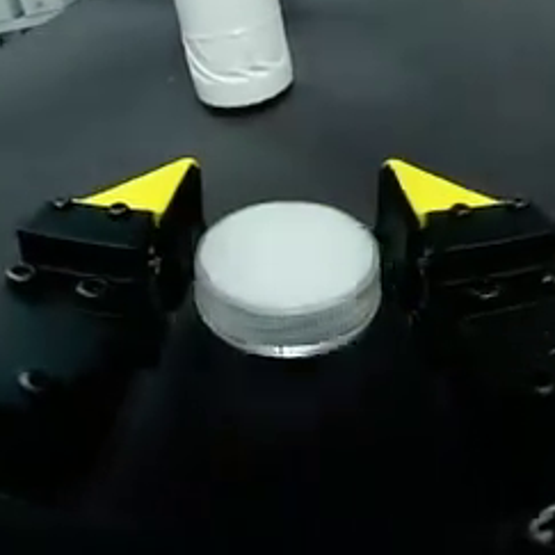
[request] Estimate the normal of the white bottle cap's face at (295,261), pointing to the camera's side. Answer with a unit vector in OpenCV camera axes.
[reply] [-0.06, -0.65, -0.75]
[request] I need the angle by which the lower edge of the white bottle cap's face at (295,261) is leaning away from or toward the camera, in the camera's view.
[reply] toward the camera by 43°
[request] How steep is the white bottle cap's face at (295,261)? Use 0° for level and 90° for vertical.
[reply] 9°
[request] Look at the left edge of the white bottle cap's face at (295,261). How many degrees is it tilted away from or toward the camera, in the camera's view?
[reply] away from the camera by 3°
